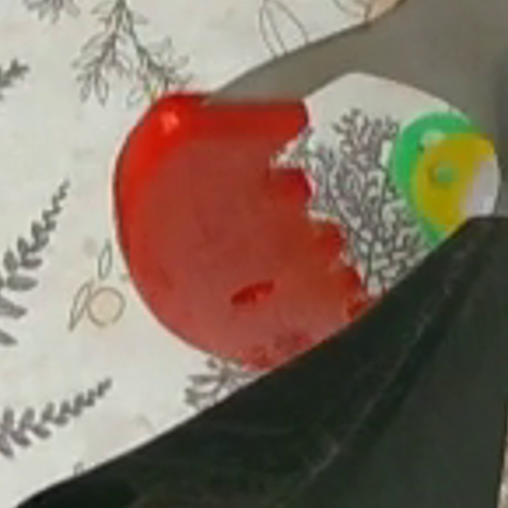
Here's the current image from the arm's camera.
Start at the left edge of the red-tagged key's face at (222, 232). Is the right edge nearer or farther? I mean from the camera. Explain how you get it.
Normal (right, down, forward): x=0.24, y=0.72, z=-0.65
Result: farther
